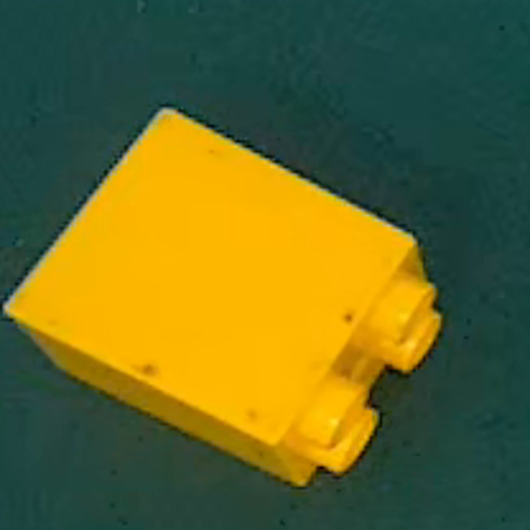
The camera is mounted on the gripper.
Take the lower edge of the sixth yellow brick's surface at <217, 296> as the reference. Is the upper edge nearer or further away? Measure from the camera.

Further away

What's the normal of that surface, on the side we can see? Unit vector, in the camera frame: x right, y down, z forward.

(-0.04, -0.25, -0.97)

